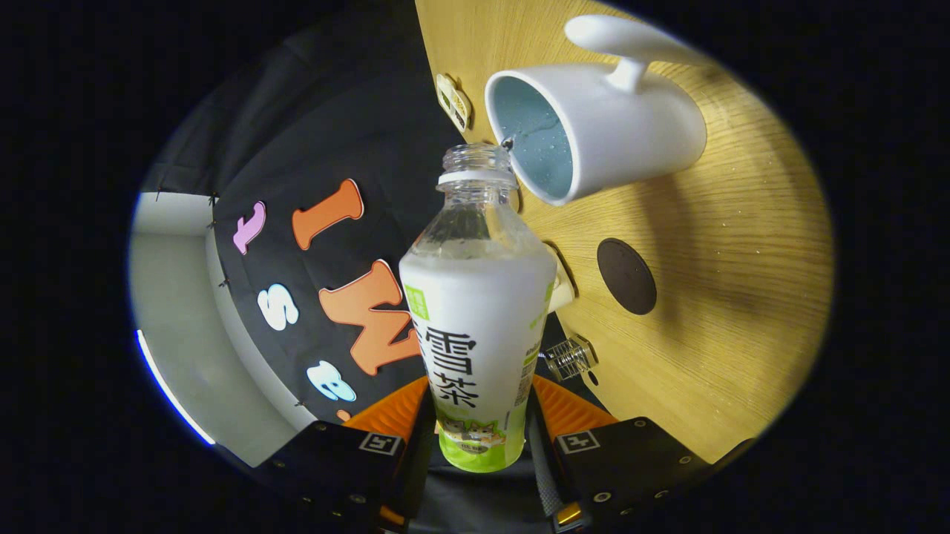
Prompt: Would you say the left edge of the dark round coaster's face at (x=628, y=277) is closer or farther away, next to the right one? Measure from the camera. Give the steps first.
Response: Normal (right, down, forward): (-0.87, 0.47, -0.14)
Result: farther away

